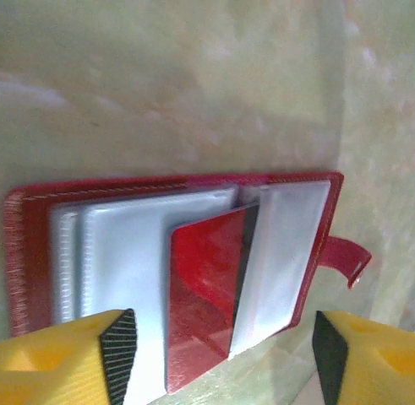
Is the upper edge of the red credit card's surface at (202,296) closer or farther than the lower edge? closer
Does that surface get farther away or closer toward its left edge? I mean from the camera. closer
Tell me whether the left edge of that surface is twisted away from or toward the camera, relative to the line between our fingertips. toward the camera
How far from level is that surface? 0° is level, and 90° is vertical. 2°
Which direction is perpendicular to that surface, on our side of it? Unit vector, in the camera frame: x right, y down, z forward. (0.58, 0.36, -0.73)
